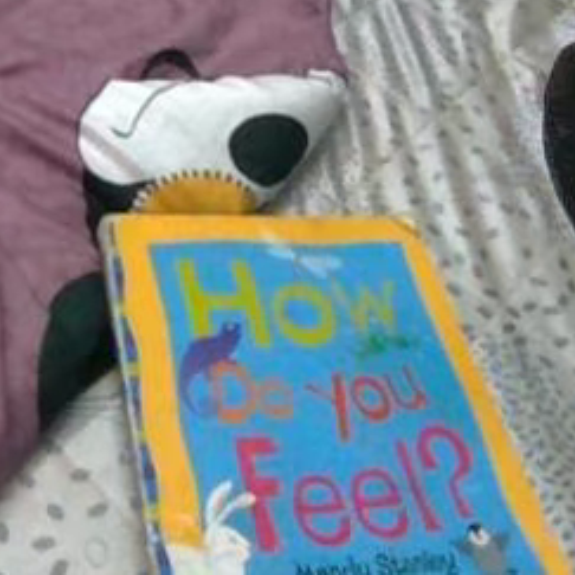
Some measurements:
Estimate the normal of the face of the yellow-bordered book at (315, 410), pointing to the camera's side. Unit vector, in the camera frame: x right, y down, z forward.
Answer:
x=0.32, y=-0.58, z=-0.75
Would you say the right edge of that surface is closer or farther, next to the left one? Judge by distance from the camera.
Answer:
farther
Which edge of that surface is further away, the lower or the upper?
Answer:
upper
